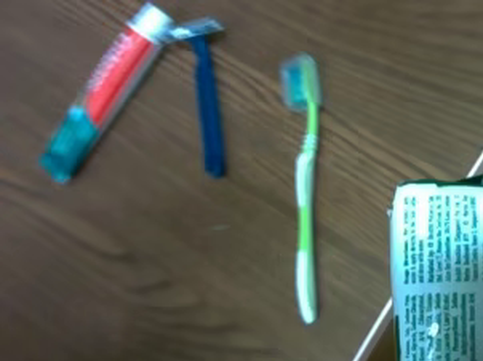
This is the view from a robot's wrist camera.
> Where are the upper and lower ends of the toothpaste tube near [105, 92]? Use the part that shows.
[161, 11] and [47, 176]
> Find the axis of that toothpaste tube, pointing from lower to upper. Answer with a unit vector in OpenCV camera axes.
(0.55, -0.82, -0.16)
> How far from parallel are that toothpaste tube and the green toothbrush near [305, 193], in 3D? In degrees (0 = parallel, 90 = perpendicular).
39°
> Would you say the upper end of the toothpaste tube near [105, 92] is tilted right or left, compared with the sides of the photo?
right
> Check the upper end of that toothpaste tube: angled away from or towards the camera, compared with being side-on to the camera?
towards the camera
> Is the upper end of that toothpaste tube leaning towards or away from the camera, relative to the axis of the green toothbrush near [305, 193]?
towards the camera
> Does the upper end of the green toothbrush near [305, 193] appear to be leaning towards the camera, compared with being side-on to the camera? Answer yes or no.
no
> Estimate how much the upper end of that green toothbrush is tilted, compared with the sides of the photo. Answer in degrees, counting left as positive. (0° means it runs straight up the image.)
0
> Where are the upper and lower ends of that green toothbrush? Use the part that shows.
[307, 54] and [305, 323]
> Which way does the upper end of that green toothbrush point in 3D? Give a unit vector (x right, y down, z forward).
(0.06, -0.96, 0.28)
